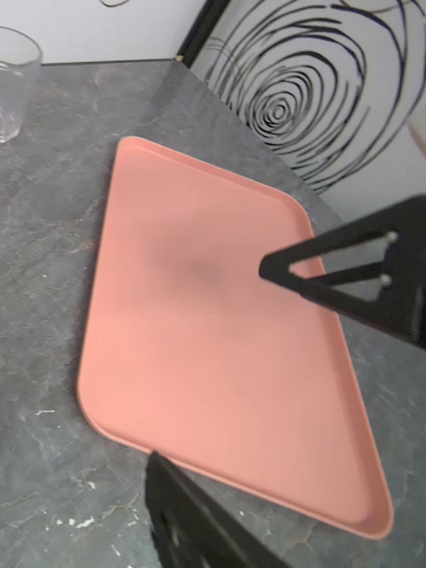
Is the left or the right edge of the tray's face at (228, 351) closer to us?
The left edge
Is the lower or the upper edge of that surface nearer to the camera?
The lower edge
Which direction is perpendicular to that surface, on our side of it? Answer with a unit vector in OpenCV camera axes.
x=0.61, y=-0.51, z=-0.61
